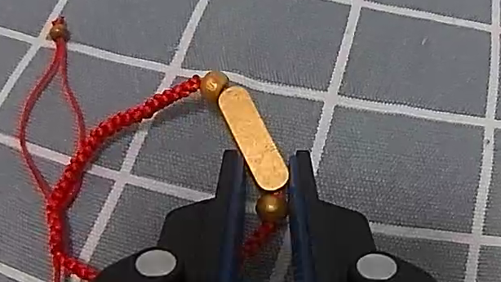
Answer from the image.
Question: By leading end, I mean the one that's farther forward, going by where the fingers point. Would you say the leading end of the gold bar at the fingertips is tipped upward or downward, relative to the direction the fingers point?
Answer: Upward

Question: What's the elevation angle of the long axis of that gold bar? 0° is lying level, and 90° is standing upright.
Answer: 1 degree

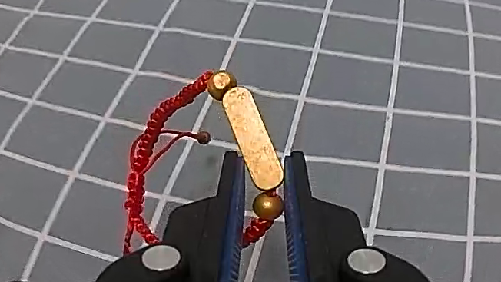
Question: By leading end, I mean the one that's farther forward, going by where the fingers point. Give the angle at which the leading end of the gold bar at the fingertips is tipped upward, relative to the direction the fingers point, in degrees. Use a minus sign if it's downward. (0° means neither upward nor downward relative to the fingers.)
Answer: 38

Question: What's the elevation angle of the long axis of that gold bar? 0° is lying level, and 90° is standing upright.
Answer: 5 degrees

